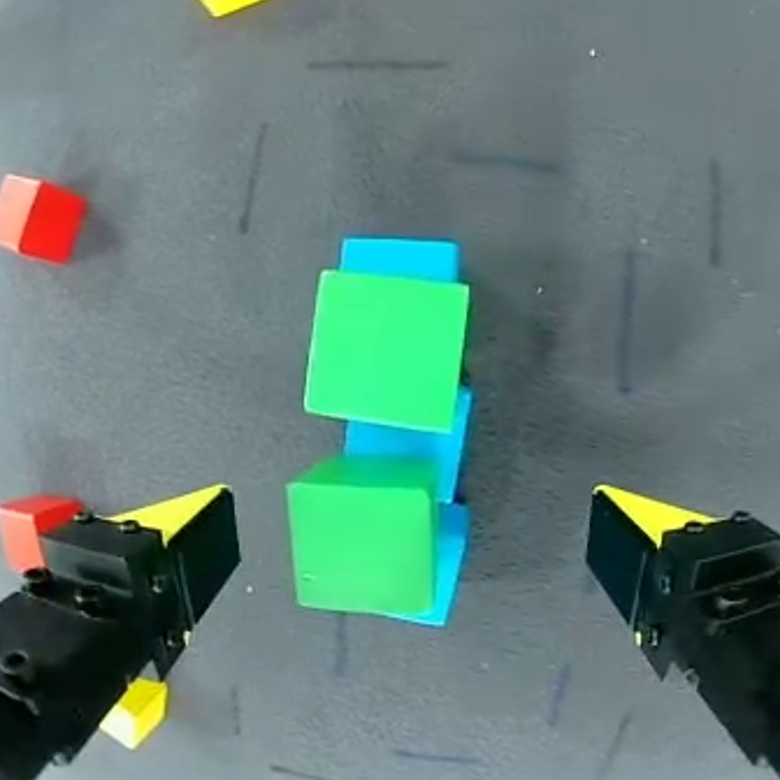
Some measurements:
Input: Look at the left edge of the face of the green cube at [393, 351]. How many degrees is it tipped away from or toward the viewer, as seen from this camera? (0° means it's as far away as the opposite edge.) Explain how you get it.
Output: Normal (right, down, forward): [-0.14, 0.11, -0.98]
Result: 8° away
